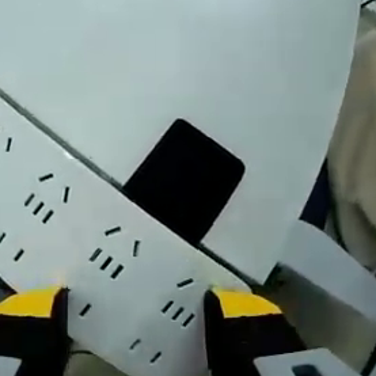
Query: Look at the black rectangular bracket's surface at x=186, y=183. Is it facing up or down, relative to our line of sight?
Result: up
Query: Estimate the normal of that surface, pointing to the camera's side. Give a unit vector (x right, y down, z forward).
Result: x=0.22, y=-0.20, z=-0.95
